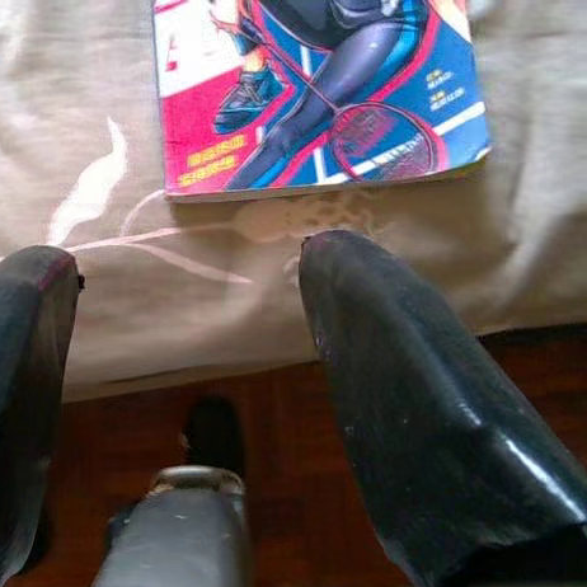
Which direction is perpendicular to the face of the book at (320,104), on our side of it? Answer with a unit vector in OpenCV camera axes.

[0.12, -0.10, -0.99]

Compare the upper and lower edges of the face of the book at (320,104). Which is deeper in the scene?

The upper edge.

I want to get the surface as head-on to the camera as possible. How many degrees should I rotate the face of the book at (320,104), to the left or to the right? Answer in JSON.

{"turn": "left", "degrees": 10}

